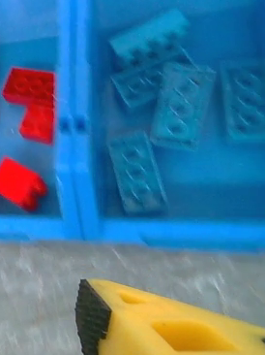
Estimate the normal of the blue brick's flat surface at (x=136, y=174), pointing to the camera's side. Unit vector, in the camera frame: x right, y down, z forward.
x=0.06, y=-0.26, z=-0.96
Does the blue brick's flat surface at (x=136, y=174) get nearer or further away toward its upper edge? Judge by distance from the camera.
further away
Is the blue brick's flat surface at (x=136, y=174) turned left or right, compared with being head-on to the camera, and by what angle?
4° right
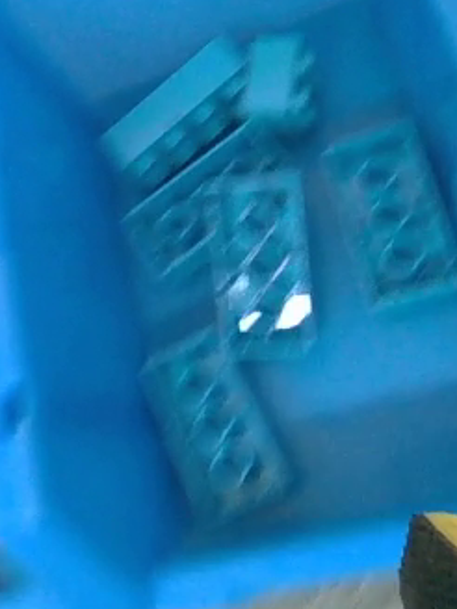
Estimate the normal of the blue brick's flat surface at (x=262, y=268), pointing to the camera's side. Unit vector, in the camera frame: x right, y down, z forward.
x=-0.18, y=0.08, z=-0.98
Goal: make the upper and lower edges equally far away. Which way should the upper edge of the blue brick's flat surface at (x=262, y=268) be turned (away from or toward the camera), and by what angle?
turn it 2° away from the camera
